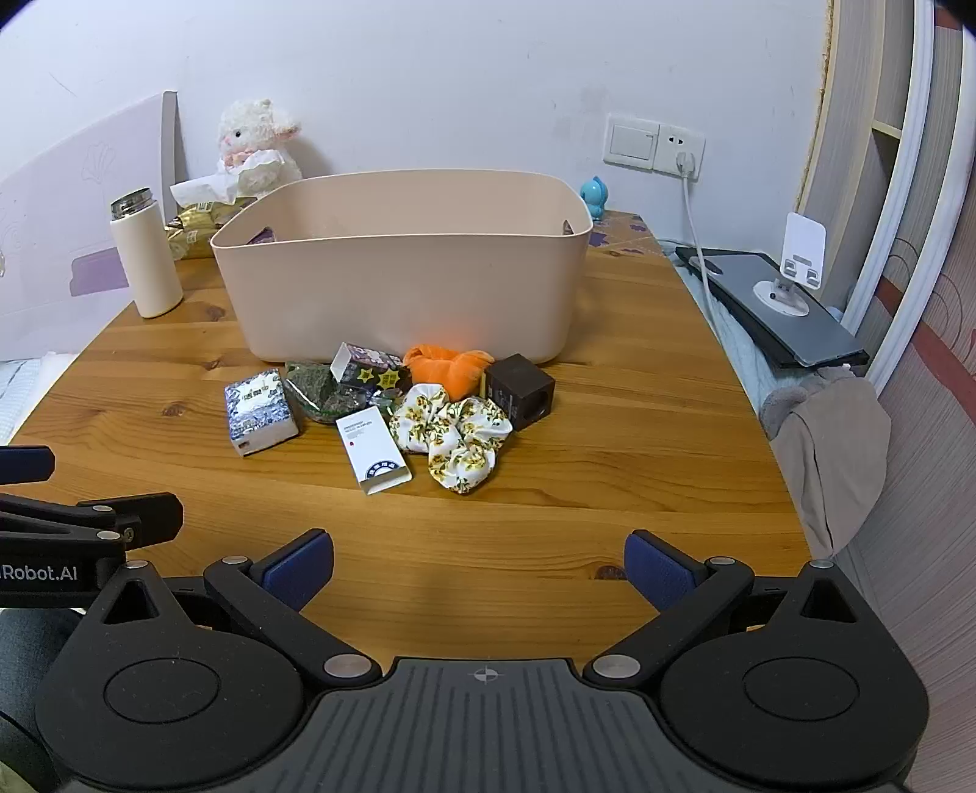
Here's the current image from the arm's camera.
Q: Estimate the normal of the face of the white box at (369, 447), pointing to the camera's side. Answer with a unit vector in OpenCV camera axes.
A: [0.01, -0.73, -0.68]
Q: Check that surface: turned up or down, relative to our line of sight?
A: Up
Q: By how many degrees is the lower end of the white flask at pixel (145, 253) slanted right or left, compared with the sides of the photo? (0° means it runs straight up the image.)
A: Right by 15°
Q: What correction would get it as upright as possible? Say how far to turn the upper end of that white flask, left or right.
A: Turn it left by 1°
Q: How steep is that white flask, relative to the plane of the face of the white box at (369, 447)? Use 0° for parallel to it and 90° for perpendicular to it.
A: 86°
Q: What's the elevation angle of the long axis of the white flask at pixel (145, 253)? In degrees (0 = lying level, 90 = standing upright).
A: 88°
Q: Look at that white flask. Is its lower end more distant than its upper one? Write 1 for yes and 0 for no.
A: 1
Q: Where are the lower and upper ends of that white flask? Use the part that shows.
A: (163, 314) and (130, 192)
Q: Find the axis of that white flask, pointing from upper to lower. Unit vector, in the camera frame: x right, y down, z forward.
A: [-0.08, 0.75, 0.66]
